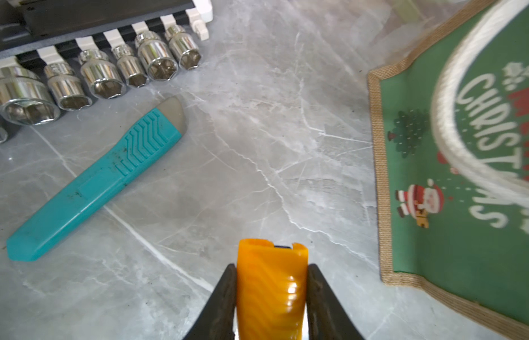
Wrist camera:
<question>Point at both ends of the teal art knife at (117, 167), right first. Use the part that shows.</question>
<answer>(184, 106) and (14, 260)</answer>
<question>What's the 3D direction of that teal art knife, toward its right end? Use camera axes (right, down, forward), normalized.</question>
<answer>x=0.65, y=-0.72, z=0.24</answer>
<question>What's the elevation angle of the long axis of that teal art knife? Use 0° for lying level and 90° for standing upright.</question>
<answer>3°</answer>
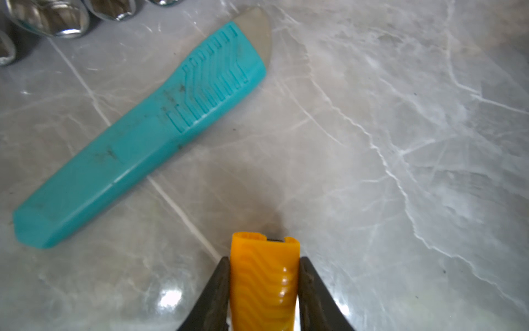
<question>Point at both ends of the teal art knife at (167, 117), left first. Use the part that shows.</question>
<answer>(24, 243) and (272, 26)</answer>
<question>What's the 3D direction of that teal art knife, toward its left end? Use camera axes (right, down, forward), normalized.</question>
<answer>x=-0.74, y=0.66, z=-0.08</answer>
